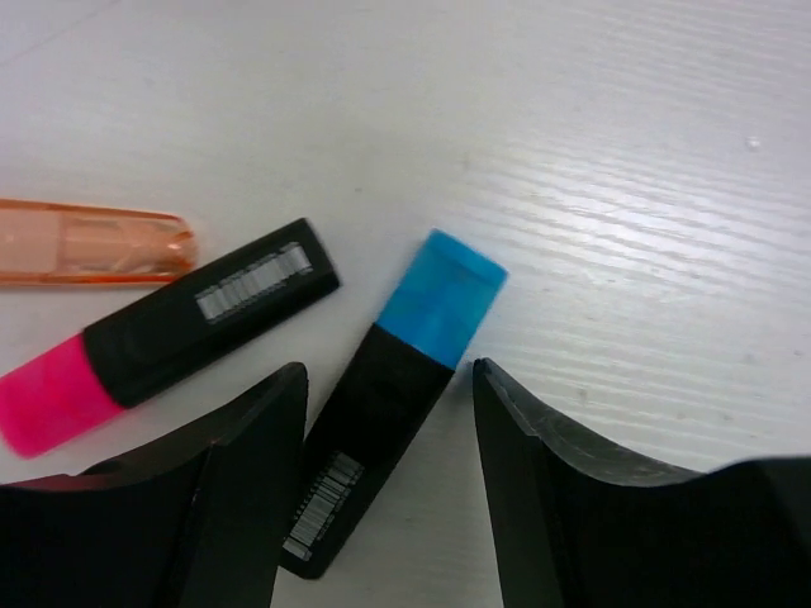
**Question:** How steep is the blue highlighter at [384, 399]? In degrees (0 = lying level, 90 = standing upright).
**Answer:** 3 degrees

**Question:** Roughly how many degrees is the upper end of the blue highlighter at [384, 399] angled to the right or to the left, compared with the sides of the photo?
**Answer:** right by 28 degrees

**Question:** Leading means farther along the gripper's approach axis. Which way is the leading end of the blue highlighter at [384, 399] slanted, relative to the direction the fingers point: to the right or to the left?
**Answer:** right

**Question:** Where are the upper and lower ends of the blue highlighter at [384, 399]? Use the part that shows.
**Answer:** [466, 244] and [291, 572]

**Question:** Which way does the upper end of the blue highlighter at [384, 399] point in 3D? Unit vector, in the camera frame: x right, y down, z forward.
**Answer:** (0.47, -0.88, -0.04)

